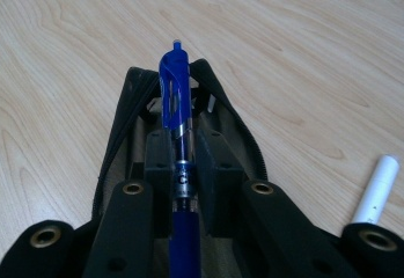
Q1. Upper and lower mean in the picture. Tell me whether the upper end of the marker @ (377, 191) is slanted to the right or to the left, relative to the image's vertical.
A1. Right.

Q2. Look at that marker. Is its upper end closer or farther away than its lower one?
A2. Farther away.

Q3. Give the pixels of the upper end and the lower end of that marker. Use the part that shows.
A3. (393, 156) and (361, 225)

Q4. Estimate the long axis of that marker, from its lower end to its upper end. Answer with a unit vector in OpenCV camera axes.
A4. [0.58, -0.68, 0.46]

